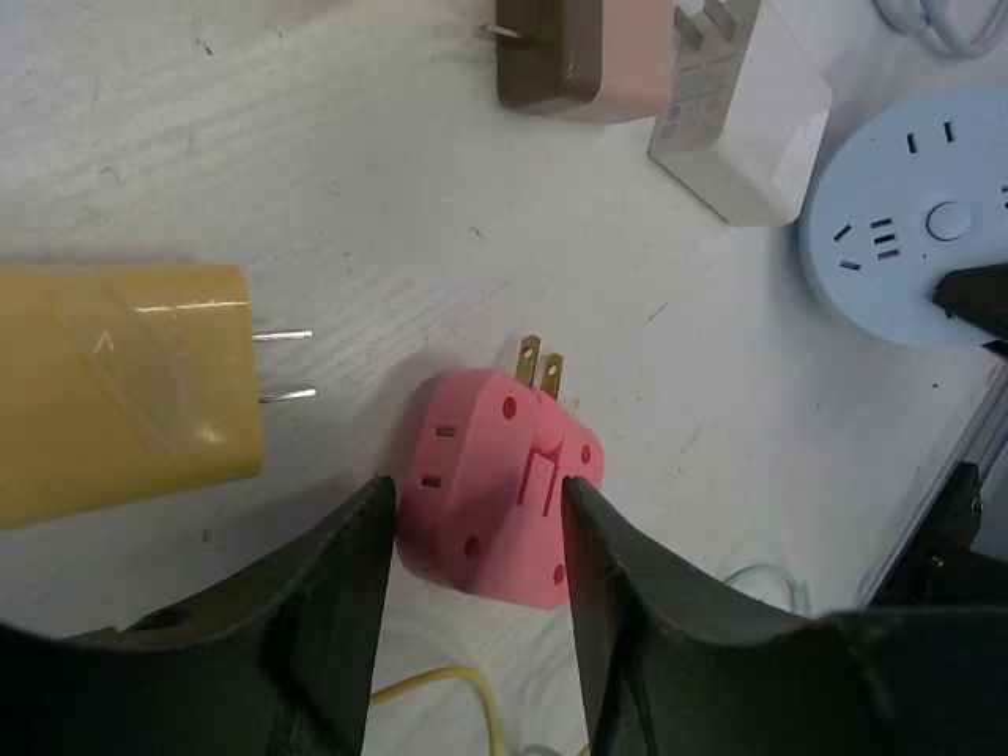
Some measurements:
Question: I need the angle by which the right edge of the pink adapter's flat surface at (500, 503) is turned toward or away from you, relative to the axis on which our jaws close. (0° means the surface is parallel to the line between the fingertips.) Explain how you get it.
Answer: Normal (right, down, forward): x=0.72, y=0.05, z=-0.69
Line between the fingertips: x=1.00, y=0.00, z=0.00
Result: 46° away

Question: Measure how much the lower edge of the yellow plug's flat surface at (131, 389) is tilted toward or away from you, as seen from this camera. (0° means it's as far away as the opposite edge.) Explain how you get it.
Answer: Normal (right, down, forward): x=0.62, y=0.11, z=-0.78
Result: 7° away

